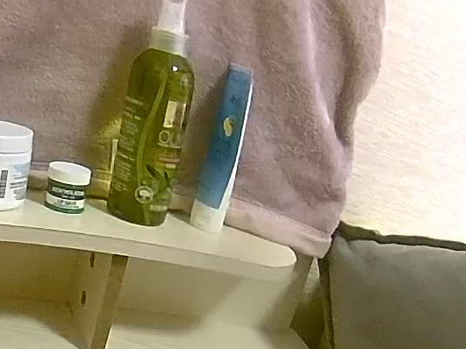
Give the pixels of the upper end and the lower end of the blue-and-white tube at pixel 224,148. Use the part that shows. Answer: 243,67 and 202,230
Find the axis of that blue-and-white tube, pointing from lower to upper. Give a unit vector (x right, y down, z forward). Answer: [0.30, -0.95, -0.06]
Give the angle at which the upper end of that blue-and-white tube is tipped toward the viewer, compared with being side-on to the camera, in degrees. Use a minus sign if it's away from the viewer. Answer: 1
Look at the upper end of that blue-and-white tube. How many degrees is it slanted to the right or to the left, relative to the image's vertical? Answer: right by 14°
